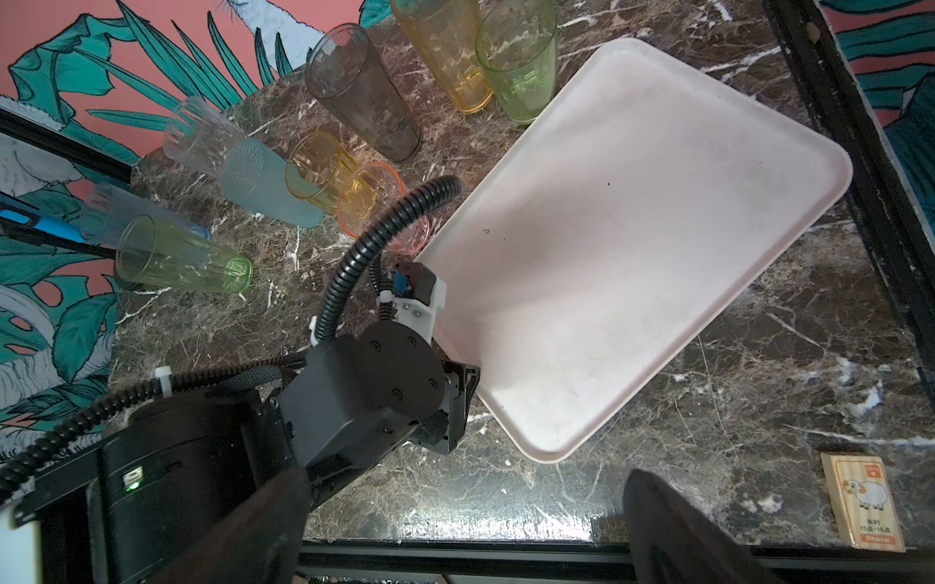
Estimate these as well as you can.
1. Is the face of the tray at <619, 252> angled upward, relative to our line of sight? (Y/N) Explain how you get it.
Normal (right, down, forward): (-0.34, -0.20, -0.92)
Result: Y
